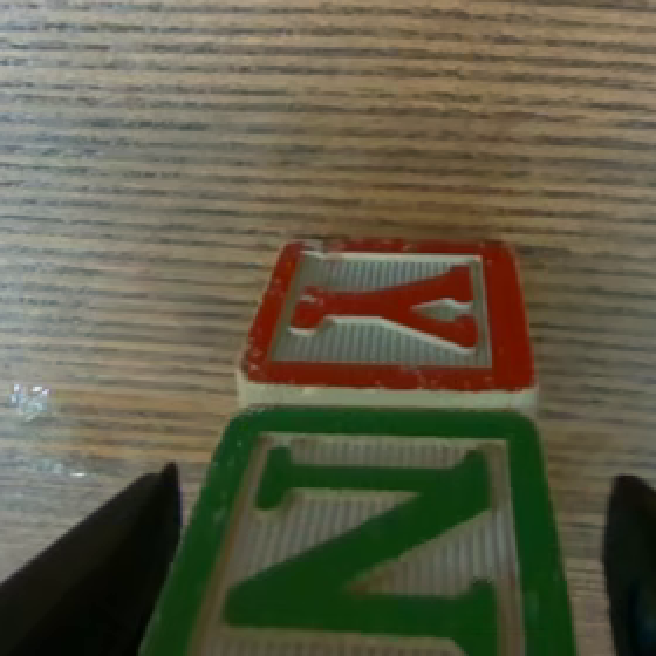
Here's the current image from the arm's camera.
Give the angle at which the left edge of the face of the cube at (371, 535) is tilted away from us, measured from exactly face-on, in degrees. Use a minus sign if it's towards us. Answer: 3
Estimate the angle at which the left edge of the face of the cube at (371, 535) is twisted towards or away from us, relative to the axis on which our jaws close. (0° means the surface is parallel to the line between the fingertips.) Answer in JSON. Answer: {"direction": "away", "degrees": 1}
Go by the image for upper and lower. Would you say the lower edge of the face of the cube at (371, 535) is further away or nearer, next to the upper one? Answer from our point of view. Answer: Nearer
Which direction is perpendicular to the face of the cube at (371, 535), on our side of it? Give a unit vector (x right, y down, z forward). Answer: (-0.07, -0.78, -0.63)
